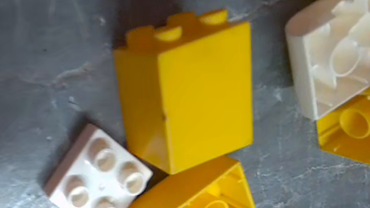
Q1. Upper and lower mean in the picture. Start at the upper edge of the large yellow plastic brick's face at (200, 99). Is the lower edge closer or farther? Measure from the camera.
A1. farther

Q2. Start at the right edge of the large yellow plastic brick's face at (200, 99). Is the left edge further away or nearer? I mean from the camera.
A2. nearer

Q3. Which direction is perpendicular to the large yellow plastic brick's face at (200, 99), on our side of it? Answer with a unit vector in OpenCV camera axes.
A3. [0.56, 0.17, -0.81]

